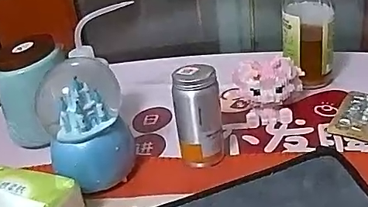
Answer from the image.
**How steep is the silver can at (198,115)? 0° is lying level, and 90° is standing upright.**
82 degrees

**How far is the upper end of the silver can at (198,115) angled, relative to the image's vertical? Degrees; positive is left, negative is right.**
6

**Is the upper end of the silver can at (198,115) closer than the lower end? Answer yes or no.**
Yes

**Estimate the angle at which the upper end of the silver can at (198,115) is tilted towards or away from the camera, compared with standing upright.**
Away by 8 degrees

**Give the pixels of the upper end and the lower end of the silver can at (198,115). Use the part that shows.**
(192,64) and (203,166)

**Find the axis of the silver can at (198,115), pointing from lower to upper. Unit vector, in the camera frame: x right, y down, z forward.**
(-0.12, -0.92, -0.37)

